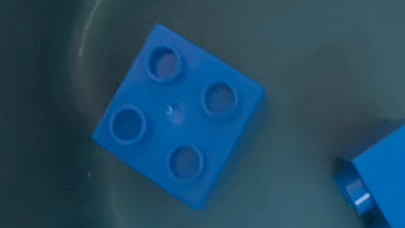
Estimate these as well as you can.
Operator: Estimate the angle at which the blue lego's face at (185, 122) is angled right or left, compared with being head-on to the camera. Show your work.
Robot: Normal (right, down, forward): (-0.13, -0.02, -0.99)
Result: 9 degrees left
